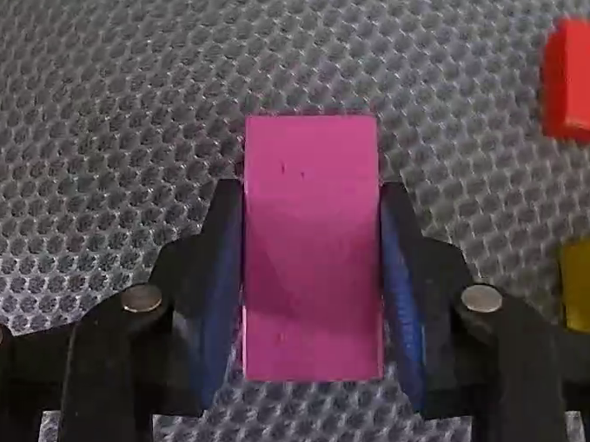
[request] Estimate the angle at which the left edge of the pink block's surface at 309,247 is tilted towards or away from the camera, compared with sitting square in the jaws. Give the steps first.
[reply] Normal (right, down, forward): x=-0.10, y=-0.04, z=-0.99
Line between the fingertips: x=1.00, y=0.01, z=-0.02
Result: 4° away.
